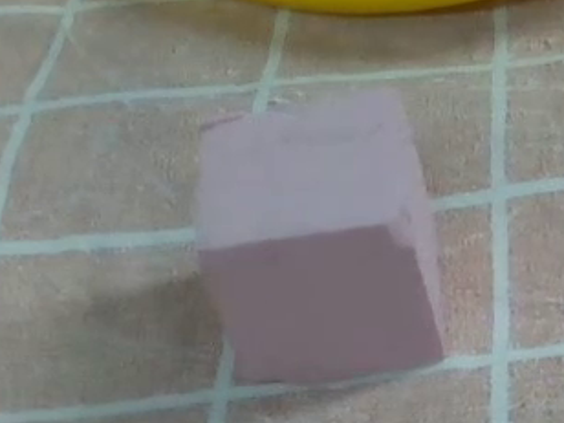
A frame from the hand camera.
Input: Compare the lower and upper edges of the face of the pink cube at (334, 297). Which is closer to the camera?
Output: Upper.
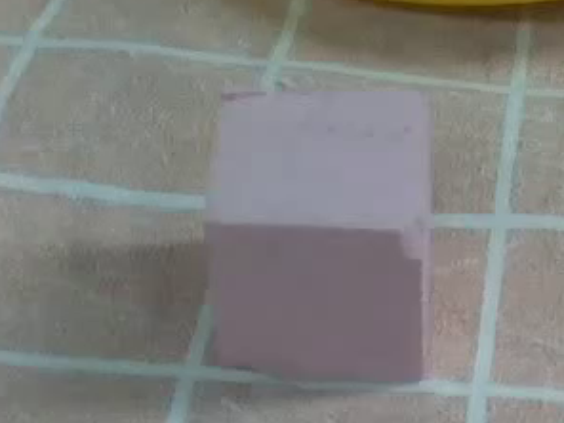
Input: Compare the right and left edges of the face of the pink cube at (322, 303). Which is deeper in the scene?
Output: Left.
